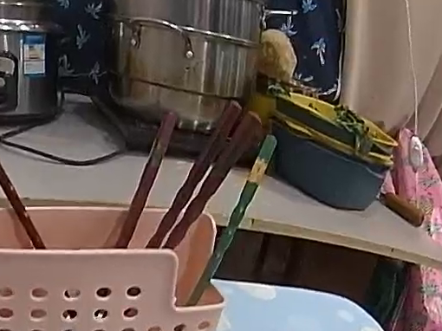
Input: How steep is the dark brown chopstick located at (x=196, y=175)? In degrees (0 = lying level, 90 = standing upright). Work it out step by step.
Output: Ends: upper (x=238, y=102); lower (x=151, y=248)
Axis, lower to upper (right, down, forward): (0.55, -0.83, -0.13)
Up: (0.20, -0.94, -0.26)
Result: 68 deg.
